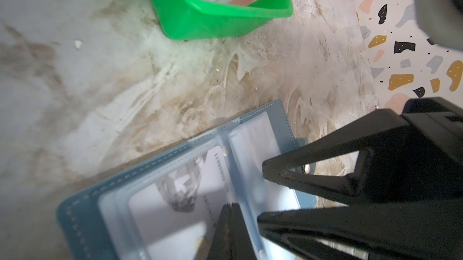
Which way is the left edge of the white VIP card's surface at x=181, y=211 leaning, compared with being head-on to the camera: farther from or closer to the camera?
Closer to the camera
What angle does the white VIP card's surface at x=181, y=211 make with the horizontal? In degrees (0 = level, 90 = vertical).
2°
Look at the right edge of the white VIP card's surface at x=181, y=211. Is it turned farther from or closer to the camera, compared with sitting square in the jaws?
Farther from the camera
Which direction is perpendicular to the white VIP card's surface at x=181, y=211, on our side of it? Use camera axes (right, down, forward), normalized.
x=0.59, y=-0.14, z=-0.79
